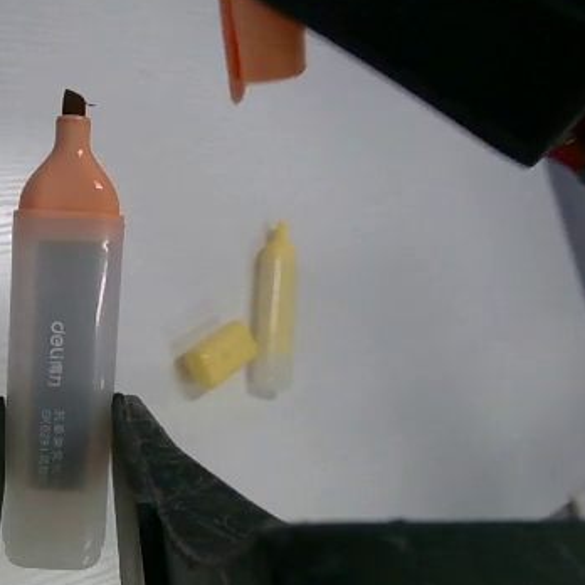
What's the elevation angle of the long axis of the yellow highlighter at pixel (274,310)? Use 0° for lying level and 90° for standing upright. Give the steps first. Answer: Ends: lower (271,398); upper (278,222)
Axis, upper to lower (right, down, forward): x=-0.02, y=0.93, z=-0.37
Up: x=0.72, y=-0.23, z=-0.66
Result: 1°
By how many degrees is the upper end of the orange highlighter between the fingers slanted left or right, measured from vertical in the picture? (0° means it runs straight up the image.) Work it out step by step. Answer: Ends: upper (77,91); lower (52,569)
Result: 3° right
